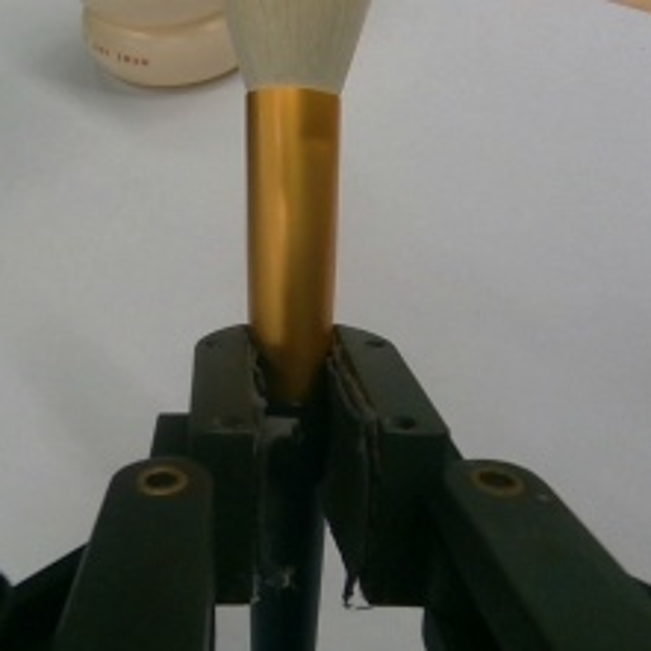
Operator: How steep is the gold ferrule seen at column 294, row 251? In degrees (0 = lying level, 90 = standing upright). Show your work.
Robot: Ends: lower column 294, row 402; upper column 294, row 89
Axis, upper to lower (right, down, forward): x=-0.01, y=0.97, z=0.23
Up: x=0.01, y=-0.60, z=-0.80
Result: 50°.
